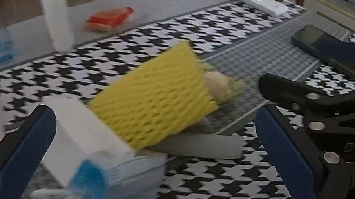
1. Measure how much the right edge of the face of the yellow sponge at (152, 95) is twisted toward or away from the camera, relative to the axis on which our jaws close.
toward by 30°
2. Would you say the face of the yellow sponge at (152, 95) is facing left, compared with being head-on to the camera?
yes
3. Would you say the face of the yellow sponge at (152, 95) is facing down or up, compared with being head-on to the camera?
up
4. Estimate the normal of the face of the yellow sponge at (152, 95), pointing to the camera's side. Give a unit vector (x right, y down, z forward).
x=-0.42, y=-0.36, z=-0.83
